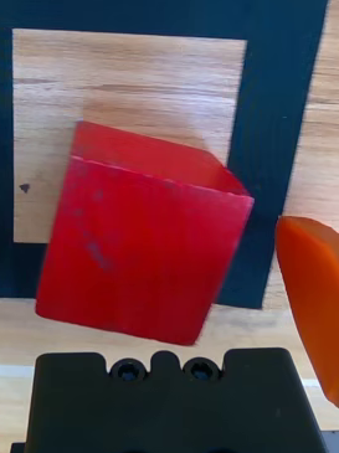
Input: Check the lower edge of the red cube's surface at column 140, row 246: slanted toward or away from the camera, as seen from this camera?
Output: Away from the camera
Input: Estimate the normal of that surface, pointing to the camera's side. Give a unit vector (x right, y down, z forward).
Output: [0.12, 0.38, -0.92]
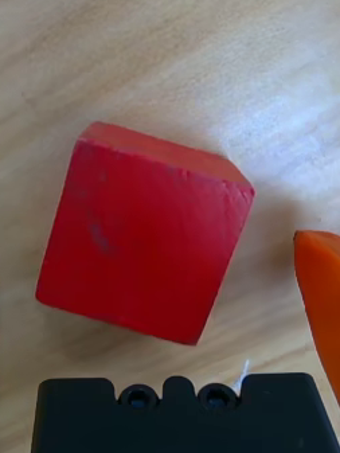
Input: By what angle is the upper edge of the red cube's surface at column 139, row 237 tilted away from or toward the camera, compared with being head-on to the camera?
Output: Toward the camera by 16 degrees
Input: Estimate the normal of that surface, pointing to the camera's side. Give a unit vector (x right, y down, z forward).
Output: [0.02, 0.26, -0.97]
